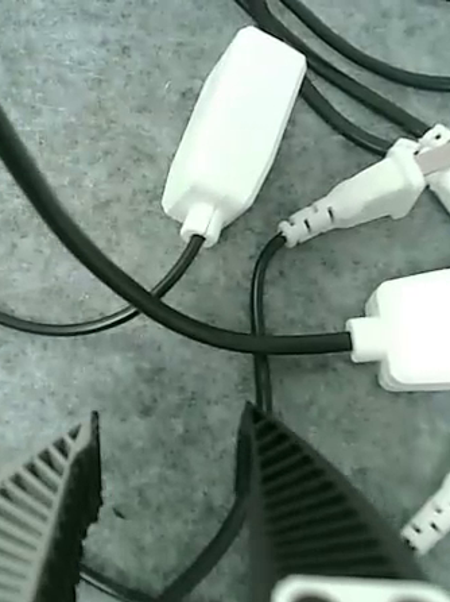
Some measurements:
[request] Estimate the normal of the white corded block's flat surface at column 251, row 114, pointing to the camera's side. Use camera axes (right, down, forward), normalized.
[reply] (0.20, -0.24, -0.95)
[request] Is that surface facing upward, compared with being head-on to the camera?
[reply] yes
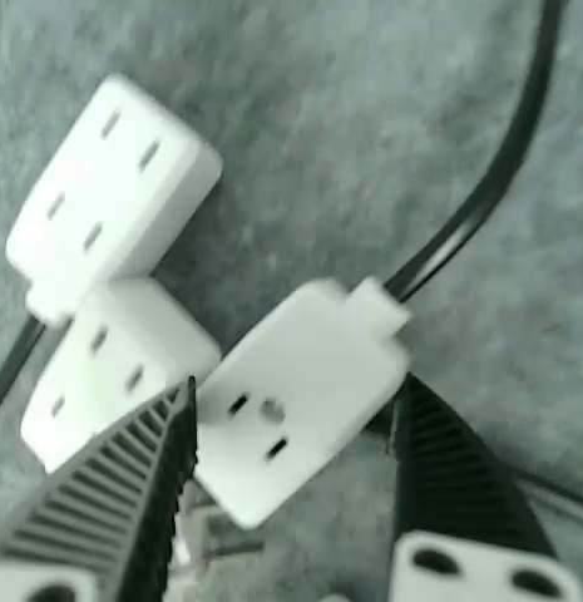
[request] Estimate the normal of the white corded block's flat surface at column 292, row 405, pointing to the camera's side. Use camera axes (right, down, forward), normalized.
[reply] (-0.26, 0.06, -0.96)
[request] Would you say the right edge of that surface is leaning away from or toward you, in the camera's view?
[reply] toward me
